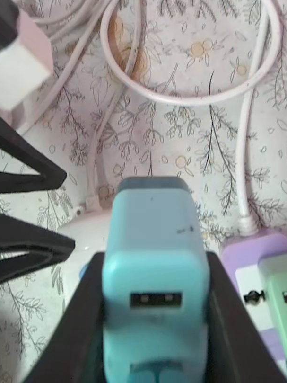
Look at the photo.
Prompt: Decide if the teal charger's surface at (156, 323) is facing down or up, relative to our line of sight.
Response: Down

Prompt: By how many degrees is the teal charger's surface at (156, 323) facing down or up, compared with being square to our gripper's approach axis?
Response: 18 deg up

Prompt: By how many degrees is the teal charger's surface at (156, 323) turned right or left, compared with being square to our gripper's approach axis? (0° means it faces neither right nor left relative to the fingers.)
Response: 0 deg

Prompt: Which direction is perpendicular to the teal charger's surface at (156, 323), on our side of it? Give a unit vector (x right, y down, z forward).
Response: [-0.03, 0.43, -0.90]

